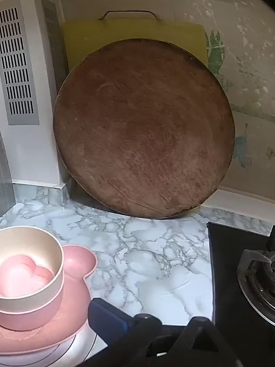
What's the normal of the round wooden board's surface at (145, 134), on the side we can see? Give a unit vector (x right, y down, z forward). x=-0.01, y=0.44, z=-0.90
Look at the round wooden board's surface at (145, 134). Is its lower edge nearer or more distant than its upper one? More distant.
